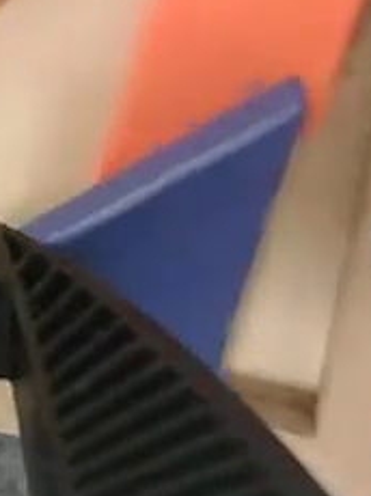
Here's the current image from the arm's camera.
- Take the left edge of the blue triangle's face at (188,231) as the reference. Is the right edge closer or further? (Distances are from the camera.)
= further
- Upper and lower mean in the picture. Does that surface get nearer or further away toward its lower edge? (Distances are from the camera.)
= further away
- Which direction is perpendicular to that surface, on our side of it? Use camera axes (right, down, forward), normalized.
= x=0.28, y=0.42, z=-0.86
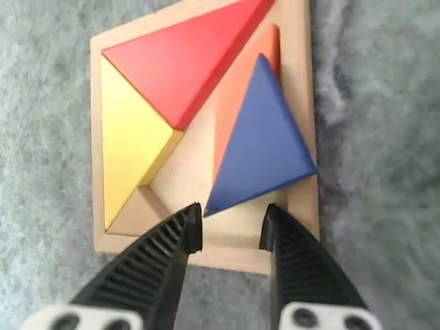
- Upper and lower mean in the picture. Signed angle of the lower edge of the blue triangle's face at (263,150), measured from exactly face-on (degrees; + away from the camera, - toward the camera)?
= -7
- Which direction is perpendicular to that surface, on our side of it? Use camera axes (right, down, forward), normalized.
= x=-0.55, y=-0.07, z=-0.83
